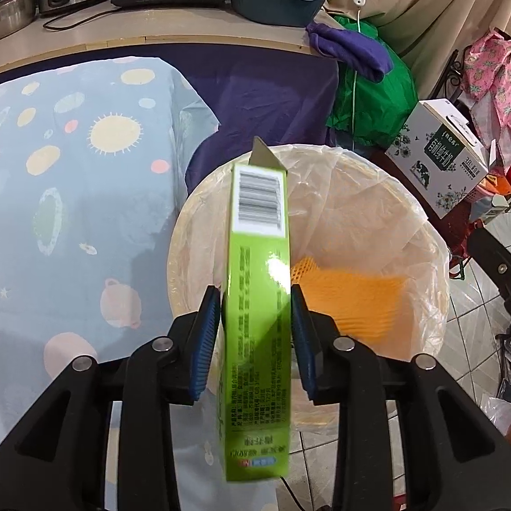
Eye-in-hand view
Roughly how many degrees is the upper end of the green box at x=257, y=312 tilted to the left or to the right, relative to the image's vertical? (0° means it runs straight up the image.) Right by 1 deg
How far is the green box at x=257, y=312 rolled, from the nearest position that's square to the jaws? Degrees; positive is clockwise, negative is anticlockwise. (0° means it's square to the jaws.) 1
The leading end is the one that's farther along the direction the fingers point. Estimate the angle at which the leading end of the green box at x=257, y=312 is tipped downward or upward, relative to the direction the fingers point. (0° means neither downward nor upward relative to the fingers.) Up by 50 deg
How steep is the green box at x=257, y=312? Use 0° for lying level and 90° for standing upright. 8 deg
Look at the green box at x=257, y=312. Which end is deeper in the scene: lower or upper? Upper
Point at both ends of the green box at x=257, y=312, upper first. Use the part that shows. x=259, y=139 and x=253, y=481
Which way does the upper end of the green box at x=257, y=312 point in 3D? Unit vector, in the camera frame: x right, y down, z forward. x=0.02, y=-0.95, z=0.30
